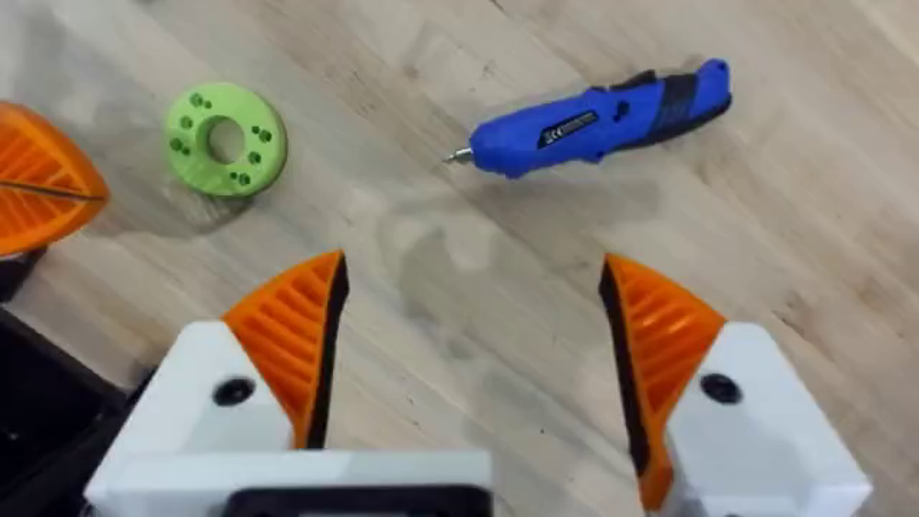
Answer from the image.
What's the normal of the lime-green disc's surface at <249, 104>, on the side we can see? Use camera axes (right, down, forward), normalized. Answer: x=0.01, y=0.16, z=-0.99
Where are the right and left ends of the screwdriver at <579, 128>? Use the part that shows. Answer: <732, 91> and <444, 161>
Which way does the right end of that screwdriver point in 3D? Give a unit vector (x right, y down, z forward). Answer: x=0.97, y=-0.24, z=0.00
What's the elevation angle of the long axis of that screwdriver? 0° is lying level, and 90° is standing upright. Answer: 1°
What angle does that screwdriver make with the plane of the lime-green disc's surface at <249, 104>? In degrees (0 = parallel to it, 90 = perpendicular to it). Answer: 1°
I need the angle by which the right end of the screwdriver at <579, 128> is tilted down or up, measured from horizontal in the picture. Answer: up by 14°
